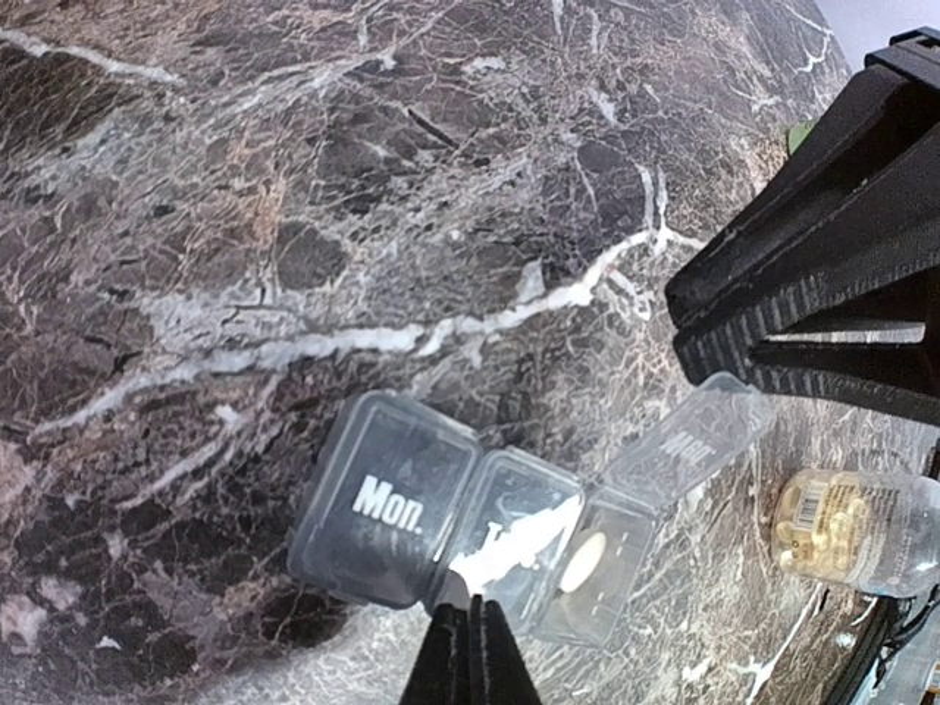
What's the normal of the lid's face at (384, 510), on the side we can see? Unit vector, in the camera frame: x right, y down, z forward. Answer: [0.44, -0.06, -0.89]
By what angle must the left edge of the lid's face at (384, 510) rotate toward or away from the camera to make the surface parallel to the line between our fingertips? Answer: Turn it away from the camera by 26 degrees.
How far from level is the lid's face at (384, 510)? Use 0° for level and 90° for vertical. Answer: 1 degree.
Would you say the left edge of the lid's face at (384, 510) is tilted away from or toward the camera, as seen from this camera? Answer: Toward the camera.
